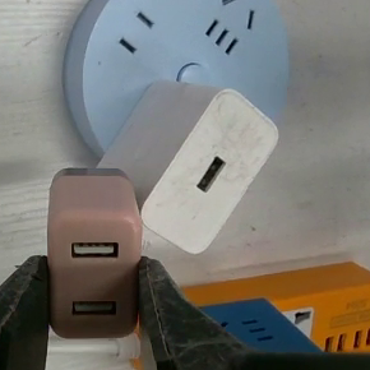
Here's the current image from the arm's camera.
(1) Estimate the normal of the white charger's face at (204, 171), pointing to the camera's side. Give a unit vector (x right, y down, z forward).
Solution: (0.46, 0.24, -0.85)
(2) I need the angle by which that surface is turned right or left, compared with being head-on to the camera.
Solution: right by 31°
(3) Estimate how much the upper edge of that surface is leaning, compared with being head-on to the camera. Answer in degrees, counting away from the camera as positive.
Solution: -14
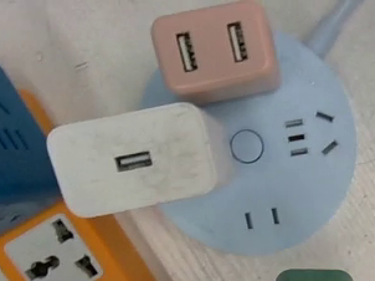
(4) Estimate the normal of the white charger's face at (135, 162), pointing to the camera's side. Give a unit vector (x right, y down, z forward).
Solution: (-0.21, -0.03, -0.98)
